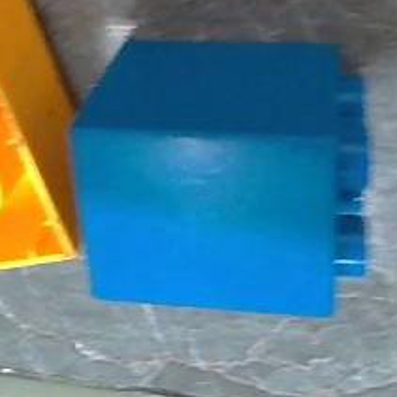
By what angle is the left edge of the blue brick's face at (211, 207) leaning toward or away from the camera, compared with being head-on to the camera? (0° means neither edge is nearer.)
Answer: 11 degrees away
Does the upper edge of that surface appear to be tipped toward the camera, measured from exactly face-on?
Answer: yes
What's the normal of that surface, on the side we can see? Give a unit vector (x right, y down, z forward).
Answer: x=-0.17, y=0.55, z=-0.82
